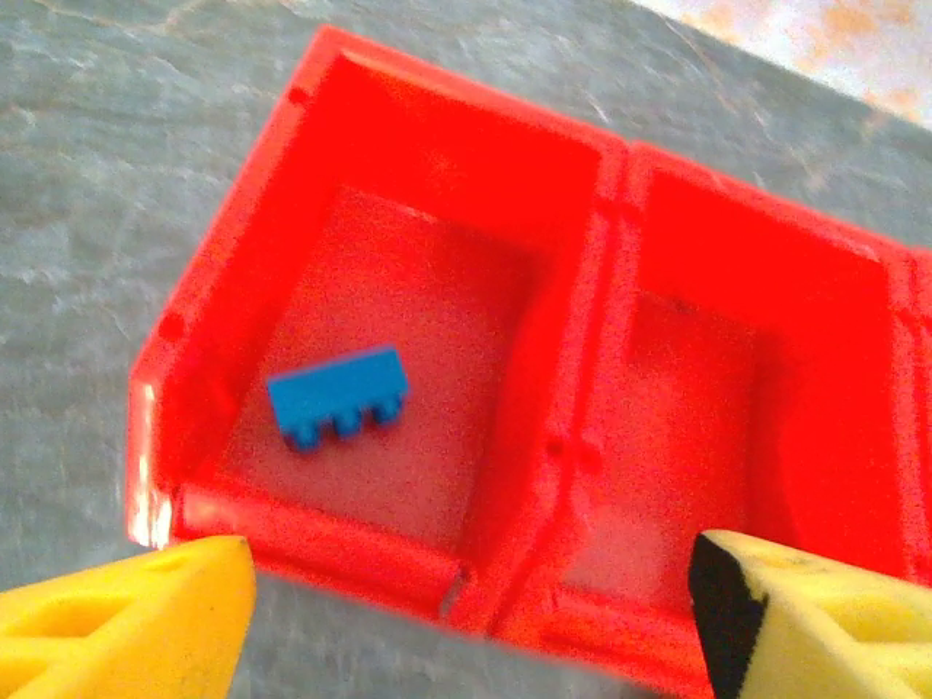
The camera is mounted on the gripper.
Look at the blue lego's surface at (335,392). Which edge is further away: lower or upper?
the upper edge
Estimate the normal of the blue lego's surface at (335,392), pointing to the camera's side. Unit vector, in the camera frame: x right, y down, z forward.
(0.20, -0.33, -0.92)
